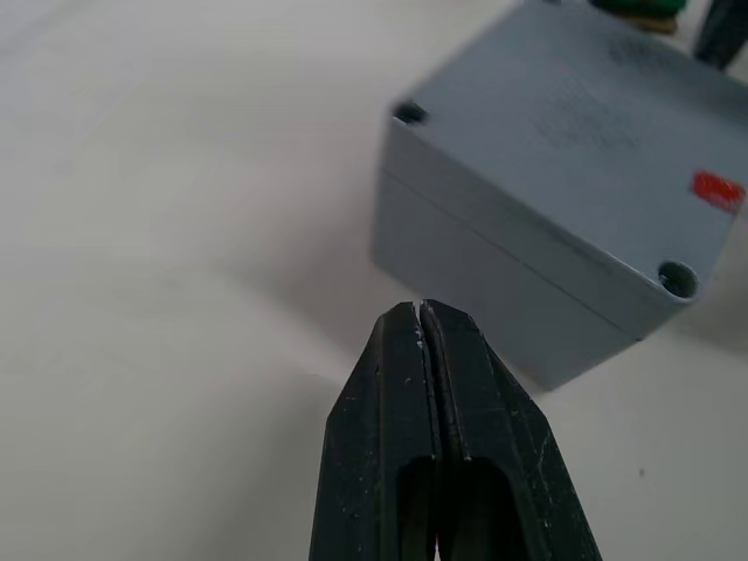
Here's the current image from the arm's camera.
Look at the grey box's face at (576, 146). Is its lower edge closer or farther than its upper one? closer
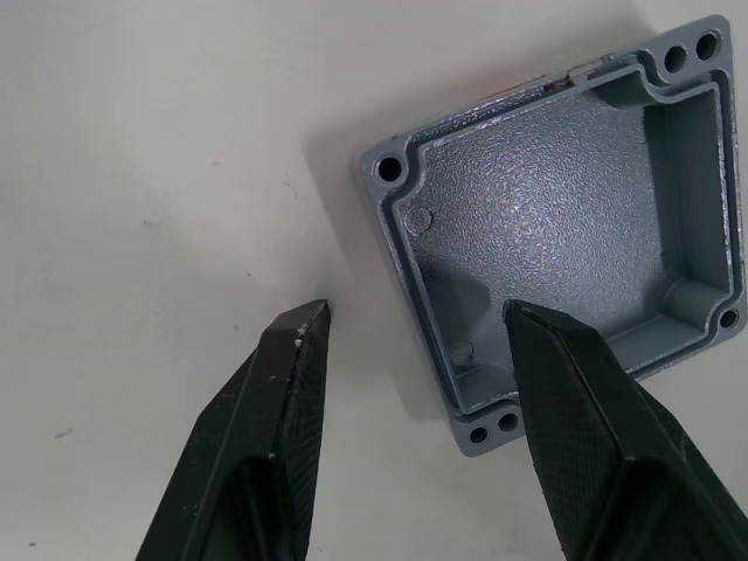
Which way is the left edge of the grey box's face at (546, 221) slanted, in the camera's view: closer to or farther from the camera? closer to the camera
